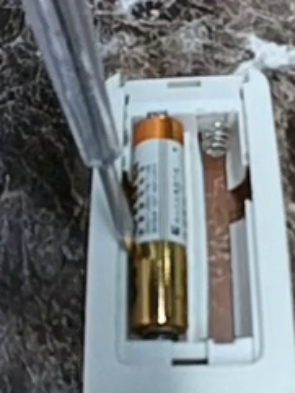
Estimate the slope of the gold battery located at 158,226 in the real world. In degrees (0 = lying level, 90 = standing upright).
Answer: 12°
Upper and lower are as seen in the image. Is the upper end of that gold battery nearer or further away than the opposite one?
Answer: further away
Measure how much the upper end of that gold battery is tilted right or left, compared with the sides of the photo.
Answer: 1° left
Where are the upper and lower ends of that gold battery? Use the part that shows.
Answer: 157,114 and 160,338
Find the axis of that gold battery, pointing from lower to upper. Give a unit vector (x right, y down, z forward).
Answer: (0.00, -0.90, 0.44)
